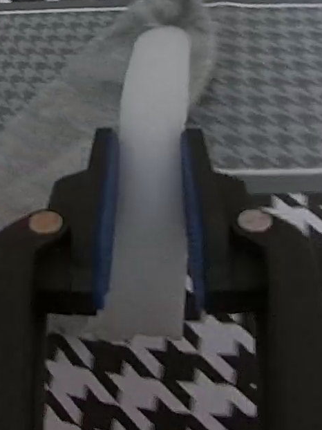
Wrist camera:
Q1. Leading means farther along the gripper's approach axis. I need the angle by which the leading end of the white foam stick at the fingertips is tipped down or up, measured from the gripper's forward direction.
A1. Up by 31°

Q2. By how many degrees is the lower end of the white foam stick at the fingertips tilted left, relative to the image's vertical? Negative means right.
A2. 3

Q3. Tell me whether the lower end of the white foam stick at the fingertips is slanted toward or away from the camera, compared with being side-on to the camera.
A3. Toward

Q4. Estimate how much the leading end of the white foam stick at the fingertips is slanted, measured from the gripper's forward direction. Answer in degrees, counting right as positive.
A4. 3

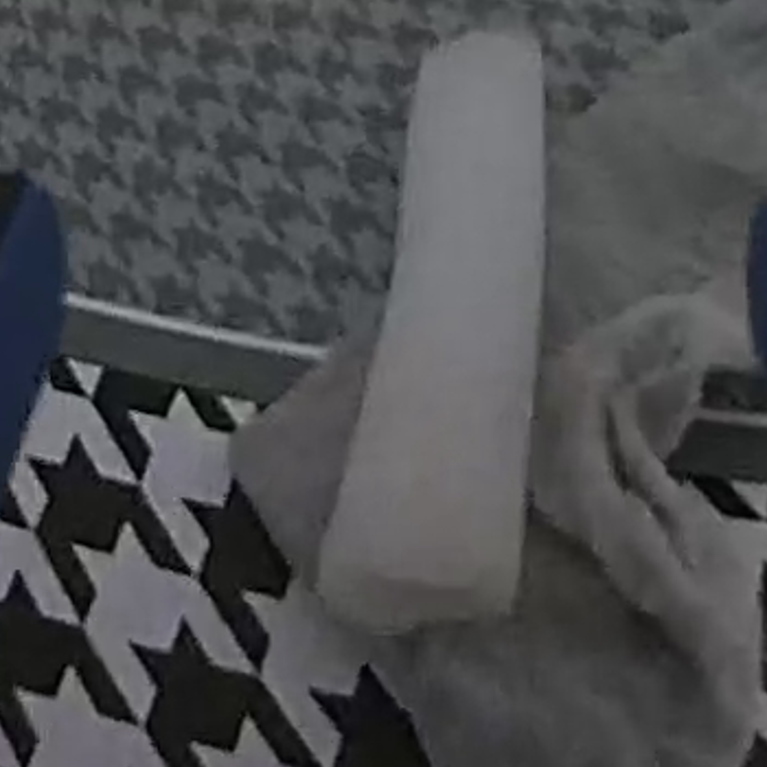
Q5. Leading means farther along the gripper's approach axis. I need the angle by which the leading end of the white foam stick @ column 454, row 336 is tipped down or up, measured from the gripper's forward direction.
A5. Up by 9°

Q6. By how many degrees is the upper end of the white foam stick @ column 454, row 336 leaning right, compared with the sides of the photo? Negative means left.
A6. 8

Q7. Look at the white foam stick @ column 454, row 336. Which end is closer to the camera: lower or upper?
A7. Lower

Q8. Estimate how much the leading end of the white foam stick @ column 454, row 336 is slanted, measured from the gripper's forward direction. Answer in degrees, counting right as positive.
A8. 7

